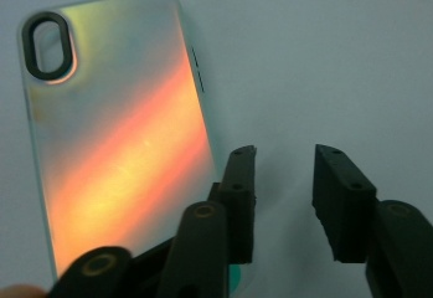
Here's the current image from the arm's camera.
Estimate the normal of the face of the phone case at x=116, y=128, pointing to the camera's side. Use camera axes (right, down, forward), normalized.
x=-0.06, y=-0.14, z=-0.99
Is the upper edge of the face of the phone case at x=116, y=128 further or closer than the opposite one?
further
